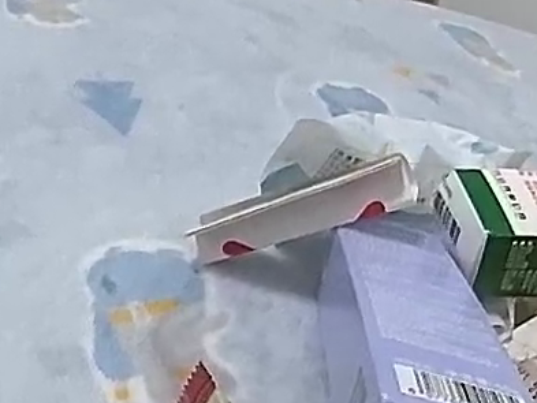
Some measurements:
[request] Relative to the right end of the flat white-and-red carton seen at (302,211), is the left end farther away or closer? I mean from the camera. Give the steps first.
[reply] Ends: left (192,246); right (412,176)
Axis, right to left (right, down, forward): (-0.90, 0.31, 0.29)
Result: farther away
